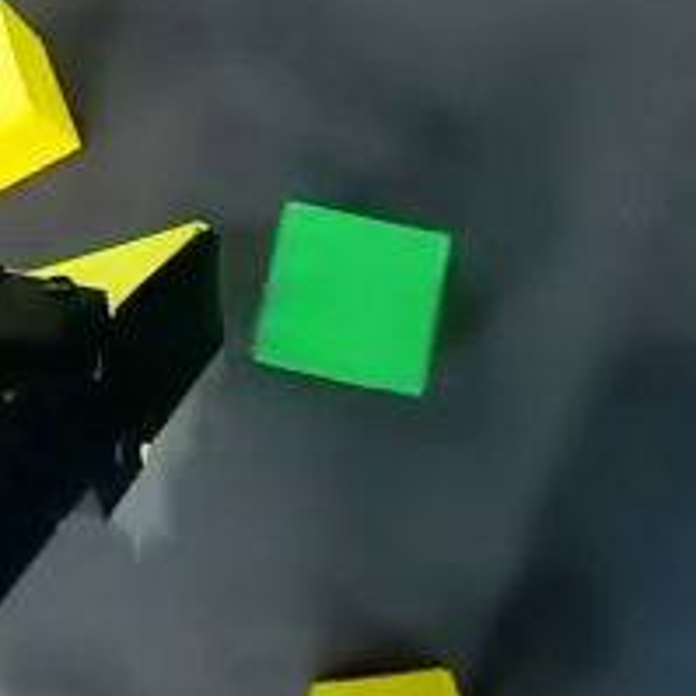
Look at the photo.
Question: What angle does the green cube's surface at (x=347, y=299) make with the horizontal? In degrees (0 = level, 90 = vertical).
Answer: 1°

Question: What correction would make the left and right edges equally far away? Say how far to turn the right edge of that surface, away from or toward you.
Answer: turn it 2° away from me

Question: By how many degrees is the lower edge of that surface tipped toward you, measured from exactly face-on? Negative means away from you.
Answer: 4

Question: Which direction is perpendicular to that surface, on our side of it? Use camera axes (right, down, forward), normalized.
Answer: x=-0.03, y=0.00, z=-1.00

